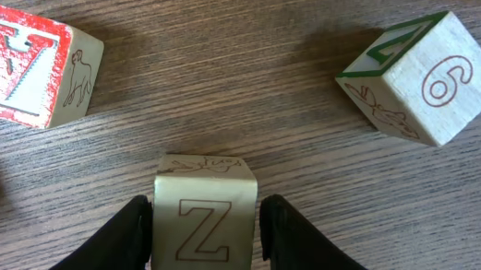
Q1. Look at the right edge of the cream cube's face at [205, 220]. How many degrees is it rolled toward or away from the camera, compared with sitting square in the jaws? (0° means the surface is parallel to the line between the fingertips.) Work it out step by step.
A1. Normal (right, down, forward): x=0.17, y=0.20, z=-0.96
Line between the fingertips: x=1.00, y=0.01, z=0.10
Result: 4° away from the camera

